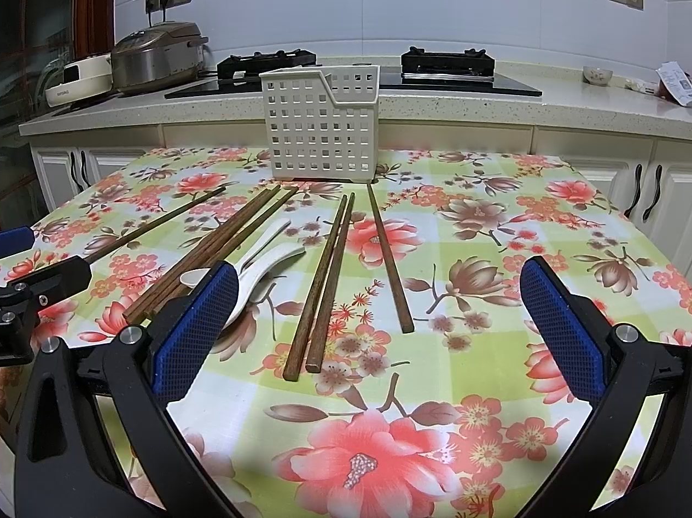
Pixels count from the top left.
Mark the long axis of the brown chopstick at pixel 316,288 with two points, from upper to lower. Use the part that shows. 345,195 and 288,381
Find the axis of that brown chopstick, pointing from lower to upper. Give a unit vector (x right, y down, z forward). x=0.14, y=-0.60, z=0.79
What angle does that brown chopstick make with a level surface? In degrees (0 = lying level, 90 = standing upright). 0°
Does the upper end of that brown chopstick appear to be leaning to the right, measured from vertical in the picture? Yes
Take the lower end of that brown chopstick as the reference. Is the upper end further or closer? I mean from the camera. Further
